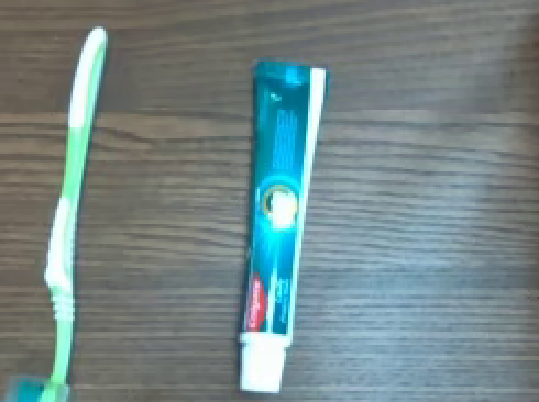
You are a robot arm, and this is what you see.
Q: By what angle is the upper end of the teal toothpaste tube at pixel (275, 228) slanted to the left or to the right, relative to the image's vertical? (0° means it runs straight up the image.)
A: 5 degrees right.
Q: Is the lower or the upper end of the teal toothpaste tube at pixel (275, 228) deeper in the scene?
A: Upper.
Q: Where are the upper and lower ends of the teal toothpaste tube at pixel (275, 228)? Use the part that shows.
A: (291, 63) and (259, 392)
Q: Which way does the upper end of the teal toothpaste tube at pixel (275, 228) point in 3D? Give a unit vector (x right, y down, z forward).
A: x=0.10, y=-0.94, z=0.34
